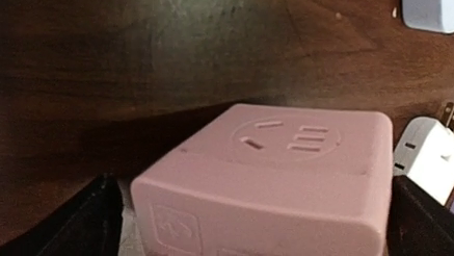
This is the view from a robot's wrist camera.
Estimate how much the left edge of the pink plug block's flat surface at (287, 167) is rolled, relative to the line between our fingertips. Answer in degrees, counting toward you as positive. -2
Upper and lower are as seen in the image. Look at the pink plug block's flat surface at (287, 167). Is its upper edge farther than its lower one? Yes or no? yes
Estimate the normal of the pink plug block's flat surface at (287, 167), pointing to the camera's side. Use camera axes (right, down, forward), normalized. (-0.05, -0.89, -0.45)
